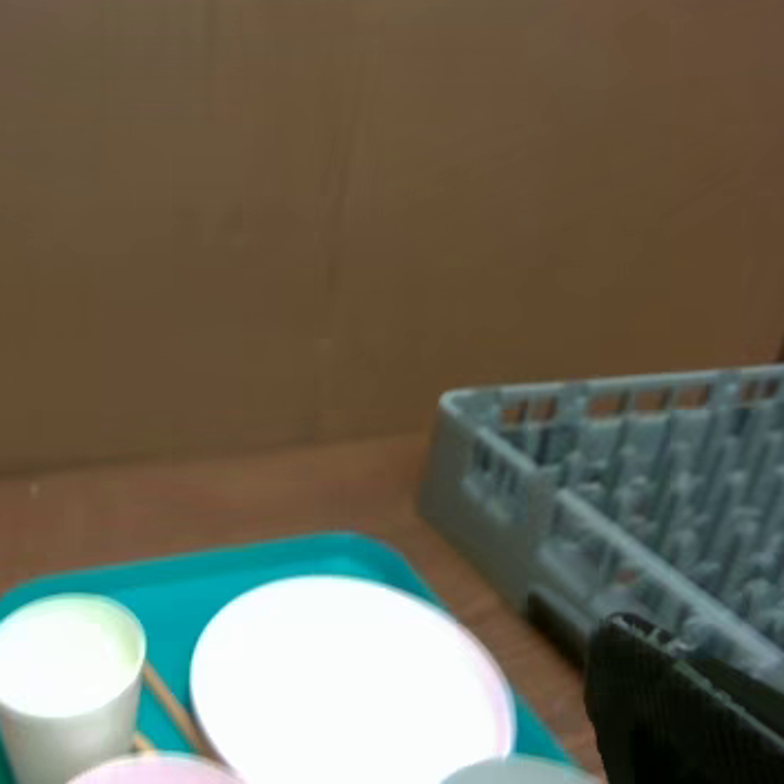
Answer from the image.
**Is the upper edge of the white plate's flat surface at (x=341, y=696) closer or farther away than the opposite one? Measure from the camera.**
farther away

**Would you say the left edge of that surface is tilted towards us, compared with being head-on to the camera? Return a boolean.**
true

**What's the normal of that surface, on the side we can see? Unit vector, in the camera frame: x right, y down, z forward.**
x=0.15, y=-0.91, z=-0.39

